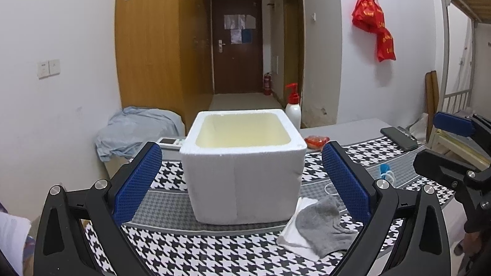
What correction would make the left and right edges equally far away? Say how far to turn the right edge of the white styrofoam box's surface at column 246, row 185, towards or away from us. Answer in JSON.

{"turn": "towards", "degrees": 5}

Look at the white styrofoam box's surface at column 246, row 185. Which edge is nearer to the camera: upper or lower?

The upper edge.

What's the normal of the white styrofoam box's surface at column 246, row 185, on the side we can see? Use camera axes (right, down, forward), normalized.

(0.07, 0.46, -0.88)

